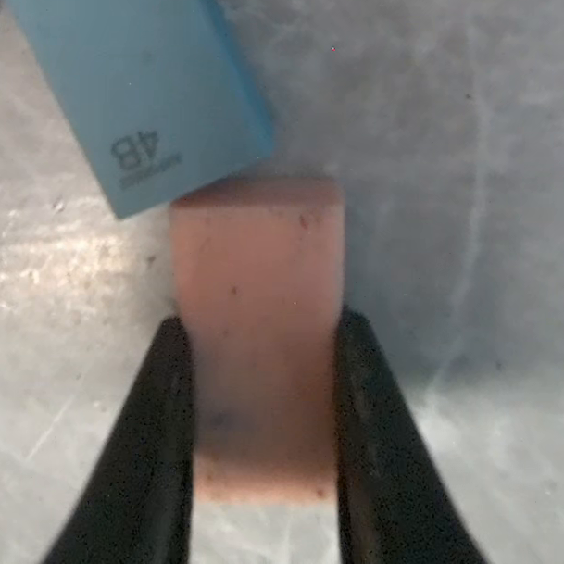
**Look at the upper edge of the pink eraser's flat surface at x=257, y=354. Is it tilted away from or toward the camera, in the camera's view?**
Toward

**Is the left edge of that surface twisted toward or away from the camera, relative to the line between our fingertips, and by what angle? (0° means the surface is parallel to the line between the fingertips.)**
Away by 2°

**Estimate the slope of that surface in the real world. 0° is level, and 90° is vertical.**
2°

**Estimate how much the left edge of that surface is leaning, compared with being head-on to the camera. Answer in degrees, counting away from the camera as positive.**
4

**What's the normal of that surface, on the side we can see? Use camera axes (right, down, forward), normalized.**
x=-0.02, y=0.51, z=-0.86

